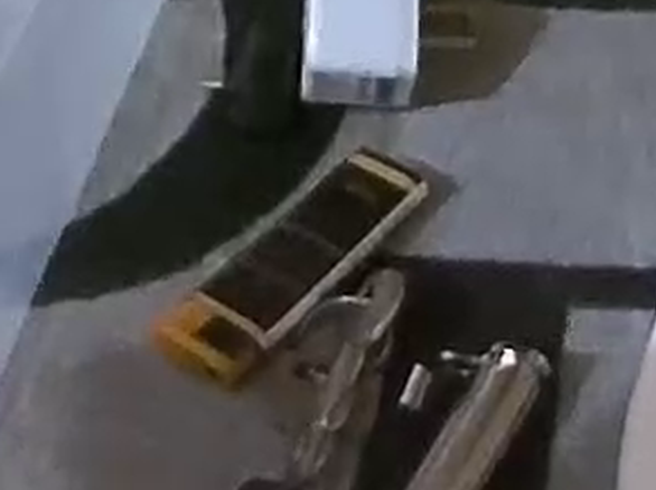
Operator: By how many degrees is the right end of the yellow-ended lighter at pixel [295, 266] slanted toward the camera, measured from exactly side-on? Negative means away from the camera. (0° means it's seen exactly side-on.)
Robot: -28
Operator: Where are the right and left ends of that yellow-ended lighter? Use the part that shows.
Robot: [409, 157] and [178, 370]
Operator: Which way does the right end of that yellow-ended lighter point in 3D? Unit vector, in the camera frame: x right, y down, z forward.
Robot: [0.61, -0.62, 0.49]
